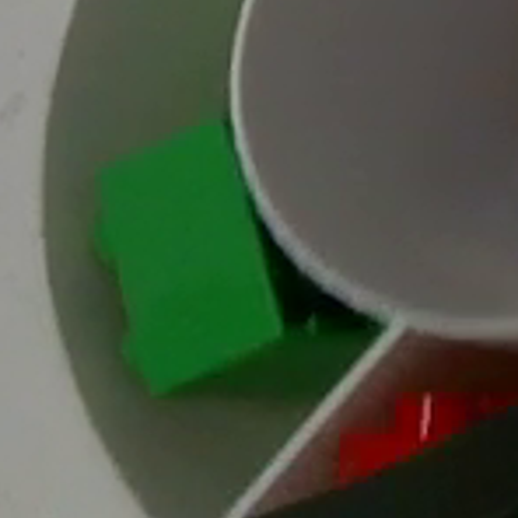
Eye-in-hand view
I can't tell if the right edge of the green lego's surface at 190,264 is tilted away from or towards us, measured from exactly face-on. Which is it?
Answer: Towards.
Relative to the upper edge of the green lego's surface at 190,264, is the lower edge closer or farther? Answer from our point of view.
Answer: Closer.
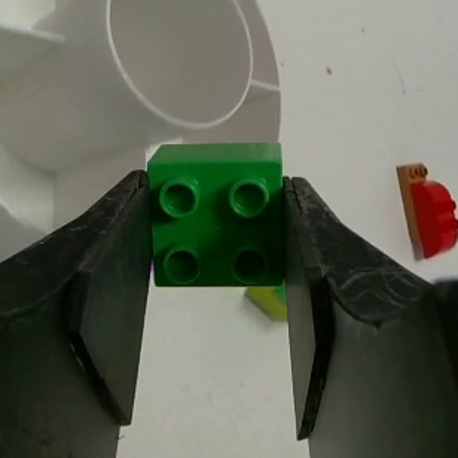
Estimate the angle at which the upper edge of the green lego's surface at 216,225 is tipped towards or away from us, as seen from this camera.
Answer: 15° towards.
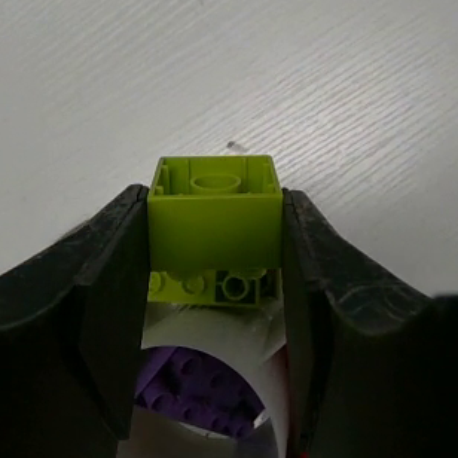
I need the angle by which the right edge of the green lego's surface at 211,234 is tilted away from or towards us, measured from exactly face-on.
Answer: 1° towards.
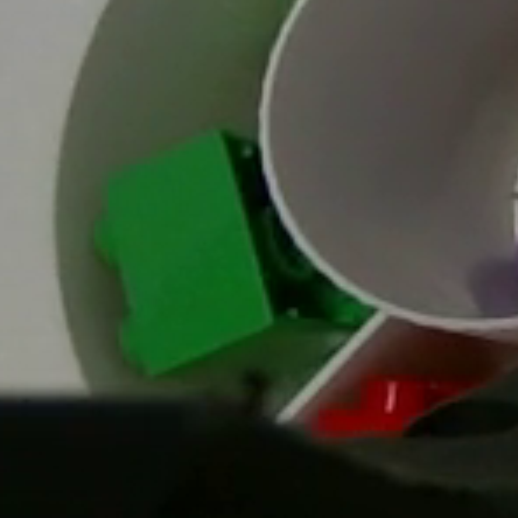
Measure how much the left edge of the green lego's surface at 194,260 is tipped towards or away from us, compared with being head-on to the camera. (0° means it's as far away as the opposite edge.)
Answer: 32° away.
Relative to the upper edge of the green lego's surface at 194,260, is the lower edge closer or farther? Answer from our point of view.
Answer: Closer.
